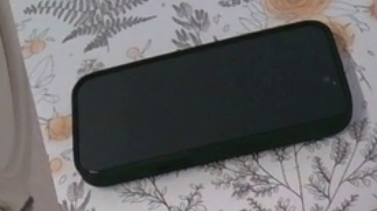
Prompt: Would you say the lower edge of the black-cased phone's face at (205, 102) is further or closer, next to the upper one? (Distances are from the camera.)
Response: closer

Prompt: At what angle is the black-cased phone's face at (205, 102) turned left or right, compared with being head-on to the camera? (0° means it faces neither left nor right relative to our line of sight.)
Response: 15 degrees left

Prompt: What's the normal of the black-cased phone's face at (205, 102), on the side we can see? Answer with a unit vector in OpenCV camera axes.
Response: (-0.22, -0.64, -0.74)

